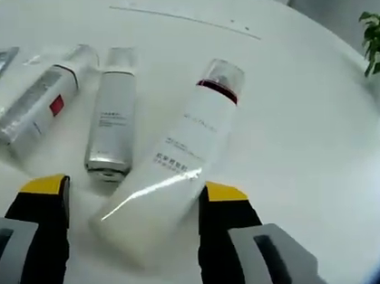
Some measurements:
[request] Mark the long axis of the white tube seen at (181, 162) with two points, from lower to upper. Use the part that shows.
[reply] (116, 249) and (232, 64)
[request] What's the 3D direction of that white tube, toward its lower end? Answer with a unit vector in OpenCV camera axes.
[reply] [-0.42, 0.72, -0.55]
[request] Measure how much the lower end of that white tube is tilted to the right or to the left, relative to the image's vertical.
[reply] To the left by 32°.
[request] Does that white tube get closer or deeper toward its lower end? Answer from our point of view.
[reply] Closer.
